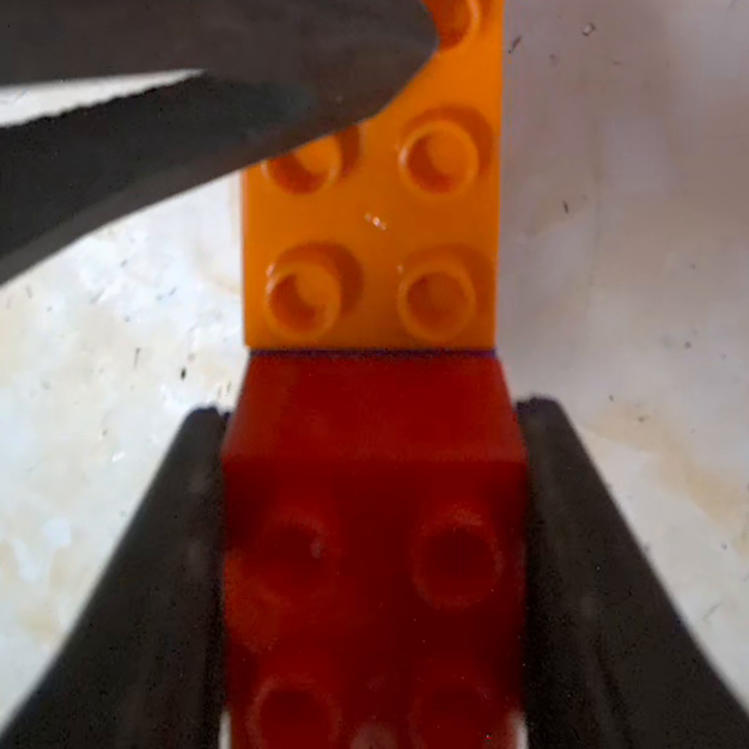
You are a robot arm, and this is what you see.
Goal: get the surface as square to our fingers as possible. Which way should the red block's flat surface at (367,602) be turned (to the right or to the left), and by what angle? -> turn it to the left by 2°
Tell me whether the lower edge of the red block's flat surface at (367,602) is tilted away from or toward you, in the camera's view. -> away from me
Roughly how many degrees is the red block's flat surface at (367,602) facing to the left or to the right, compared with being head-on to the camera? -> to the right by 2°
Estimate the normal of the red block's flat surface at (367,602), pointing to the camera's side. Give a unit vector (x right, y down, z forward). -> [0.04, 0.32, -0.95]
